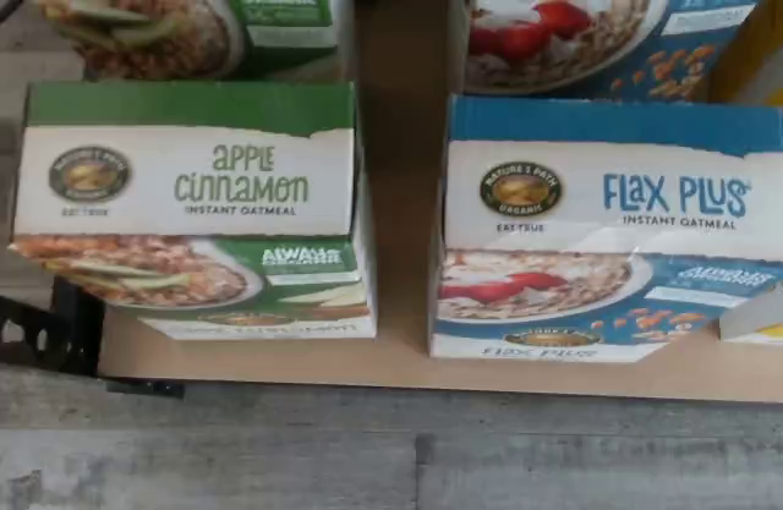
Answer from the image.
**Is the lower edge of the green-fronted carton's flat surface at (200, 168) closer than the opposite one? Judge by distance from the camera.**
Yes

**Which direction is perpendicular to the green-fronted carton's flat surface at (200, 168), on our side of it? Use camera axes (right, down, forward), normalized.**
[-0.02, -0.28, -0.96]

